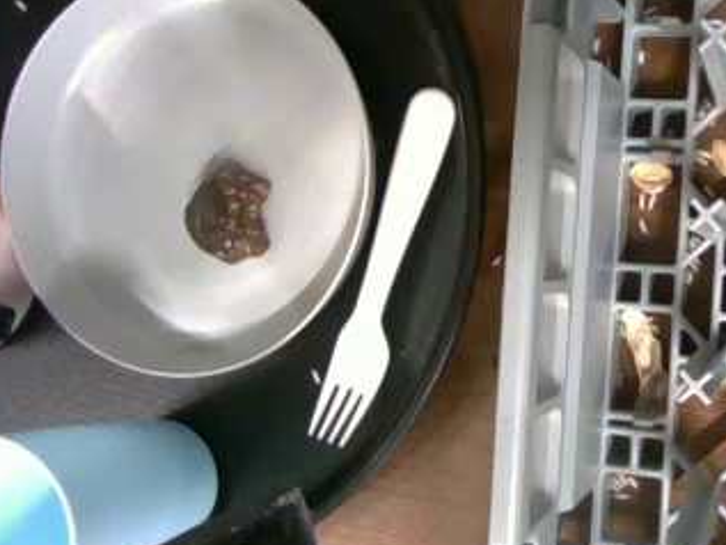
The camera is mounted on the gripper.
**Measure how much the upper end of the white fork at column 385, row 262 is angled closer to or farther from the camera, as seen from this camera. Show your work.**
Ends: upper column 437, row 90; lower column 332, row 443
Axis, lower to upper (right, down, forward): x=0.26, y=-0.95, z=-0.20
Result: 11° closer to the camera

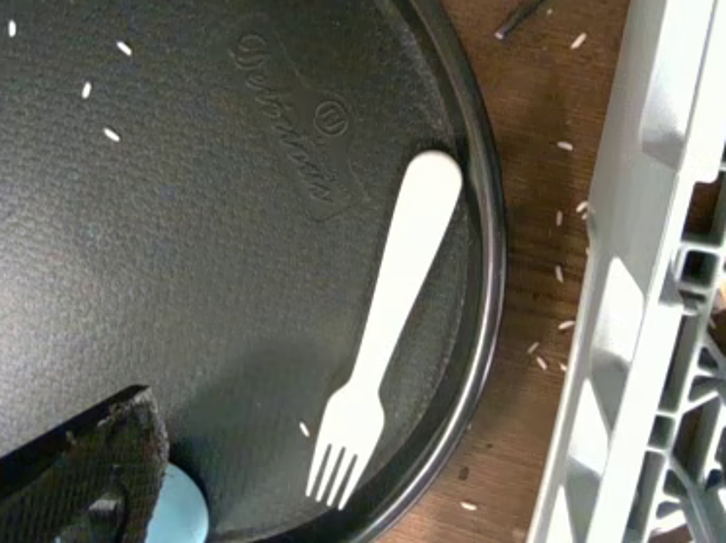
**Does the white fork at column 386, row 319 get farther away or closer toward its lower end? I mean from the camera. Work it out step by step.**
Ends: lower column 325, row 504; upper column 441, row 153
Axis, upper to lower (right, down, forward): x=-0.27, y=0.87, z=0.40
Result: Farther away

